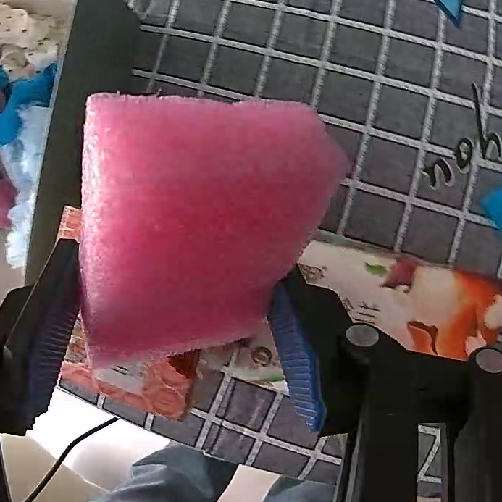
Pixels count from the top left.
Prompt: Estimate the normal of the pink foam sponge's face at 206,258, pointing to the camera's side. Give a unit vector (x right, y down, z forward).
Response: x=0.32, y=0.73, z=-0.60

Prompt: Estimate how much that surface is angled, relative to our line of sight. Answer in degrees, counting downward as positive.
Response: 50

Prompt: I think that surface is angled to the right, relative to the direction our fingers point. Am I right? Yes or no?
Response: Yes

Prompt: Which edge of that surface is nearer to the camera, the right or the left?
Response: The left edge

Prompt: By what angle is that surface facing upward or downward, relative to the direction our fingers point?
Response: Downward by 19°

